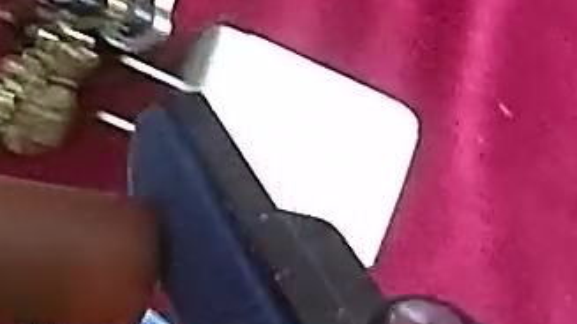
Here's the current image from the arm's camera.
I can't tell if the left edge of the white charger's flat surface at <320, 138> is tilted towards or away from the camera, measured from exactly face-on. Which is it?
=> towards
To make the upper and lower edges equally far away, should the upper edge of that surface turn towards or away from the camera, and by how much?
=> turn it towards the camera by 6 deg
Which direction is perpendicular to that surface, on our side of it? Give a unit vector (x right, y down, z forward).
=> [0.37, -0.08, -0.93]
